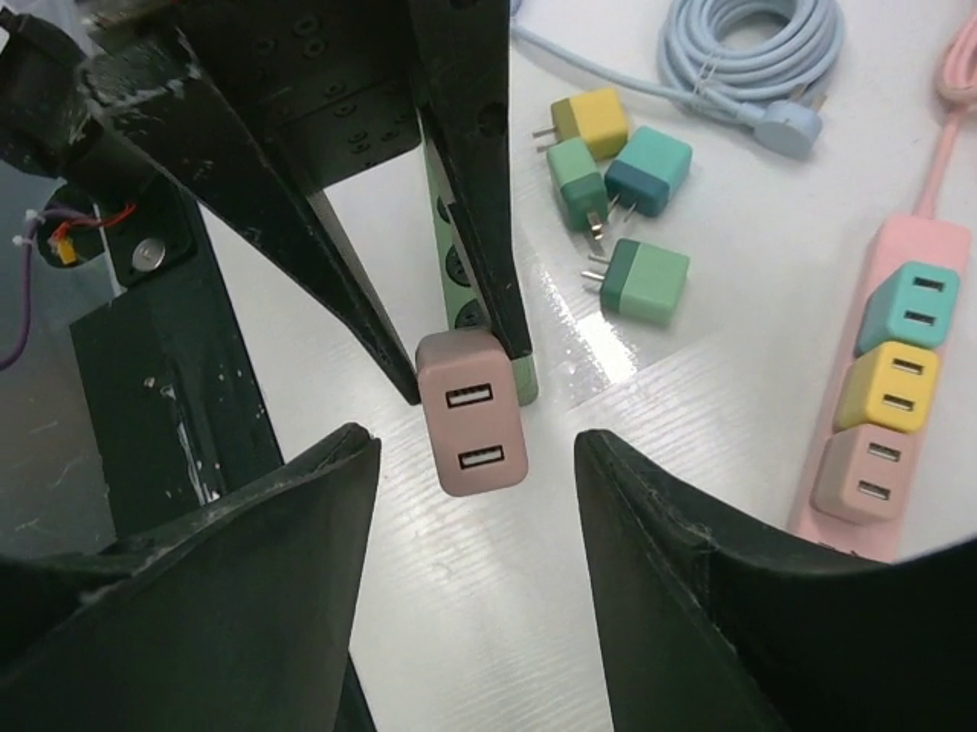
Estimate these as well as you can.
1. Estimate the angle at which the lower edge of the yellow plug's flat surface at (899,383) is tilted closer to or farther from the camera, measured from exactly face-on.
Closer to the camera by 15 degrees
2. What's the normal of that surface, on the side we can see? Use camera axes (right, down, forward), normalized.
x=-0.21, y=-0.27, z=-0.94
